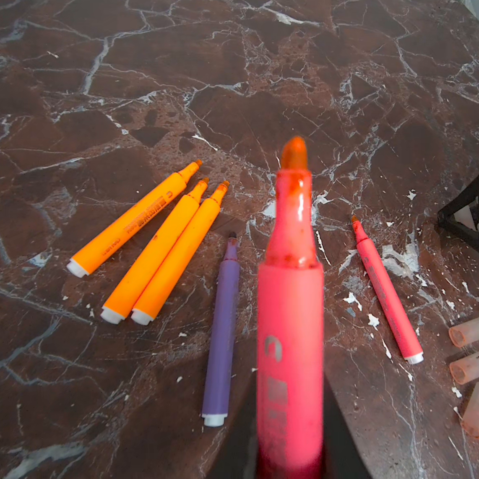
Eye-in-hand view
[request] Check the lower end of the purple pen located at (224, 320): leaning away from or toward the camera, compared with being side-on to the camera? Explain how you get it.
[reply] Ends: lower (214, 426); upper (232, 232)
Axis, upper to lower (right, down, forward): x=-0.08, y=0.90, z=-0.42
Result: toward the camera
